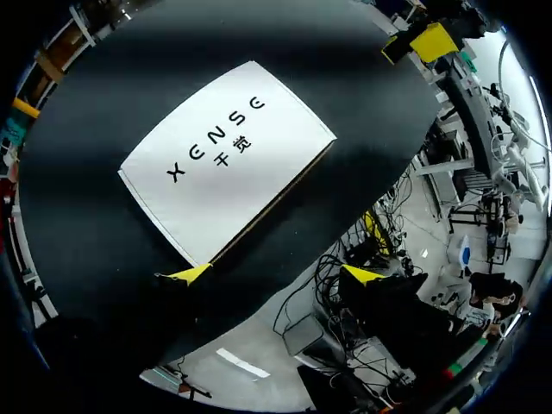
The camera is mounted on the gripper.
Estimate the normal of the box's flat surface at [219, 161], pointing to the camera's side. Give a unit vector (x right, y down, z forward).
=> [0.19, -0.01, -0.98]
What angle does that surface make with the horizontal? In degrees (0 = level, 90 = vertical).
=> 1°
